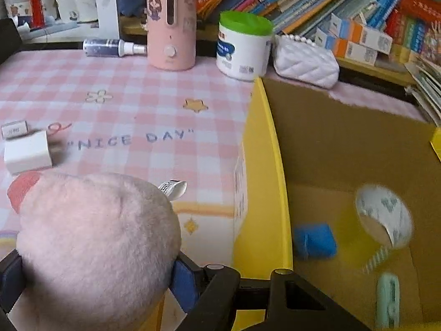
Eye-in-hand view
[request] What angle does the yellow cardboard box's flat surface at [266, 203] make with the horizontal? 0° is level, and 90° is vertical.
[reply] 90°.
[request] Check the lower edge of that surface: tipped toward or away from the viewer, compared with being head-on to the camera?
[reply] Toward the viewer.
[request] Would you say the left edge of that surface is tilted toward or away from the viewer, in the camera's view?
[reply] Away from the viewer.
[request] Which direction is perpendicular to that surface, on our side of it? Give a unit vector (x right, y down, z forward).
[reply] (-0.98, -0.14, -0.11)
